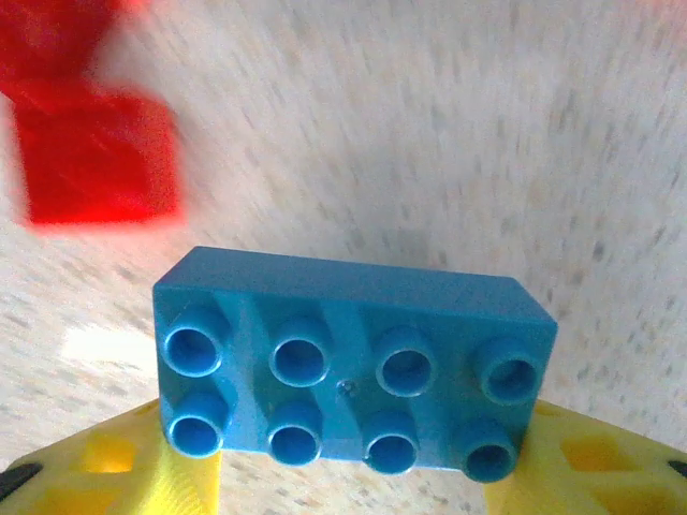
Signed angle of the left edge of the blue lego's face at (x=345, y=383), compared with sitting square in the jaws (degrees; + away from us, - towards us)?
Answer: 1
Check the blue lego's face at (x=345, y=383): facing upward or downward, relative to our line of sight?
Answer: Down.
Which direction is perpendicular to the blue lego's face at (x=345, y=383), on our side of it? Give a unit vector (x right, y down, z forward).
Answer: x=-0.03, y=0.34, z=-0.94
